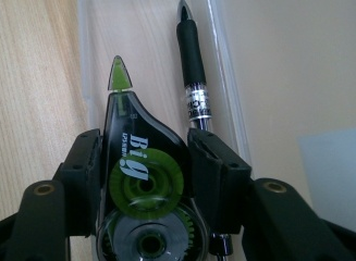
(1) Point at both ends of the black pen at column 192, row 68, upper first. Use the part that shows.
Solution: column 181, row 0 and column 202, row 130
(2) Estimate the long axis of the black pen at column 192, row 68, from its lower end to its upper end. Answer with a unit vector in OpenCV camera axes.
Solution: [-0.13, -0.97, 0.19]
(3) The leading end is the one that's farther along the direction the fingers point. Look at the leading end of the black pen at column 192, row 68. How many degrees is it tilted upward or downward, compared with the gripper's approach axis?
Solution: 60 deg up
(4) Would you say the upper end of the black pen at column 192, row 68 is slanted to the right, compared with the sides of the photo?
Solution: No
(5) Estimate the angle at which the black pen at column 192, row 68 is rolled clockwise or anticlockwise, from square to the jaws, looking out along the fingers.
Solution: 6 deg anticlockwise
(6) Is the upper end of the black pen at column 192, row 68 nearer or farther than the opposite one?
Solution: Farther
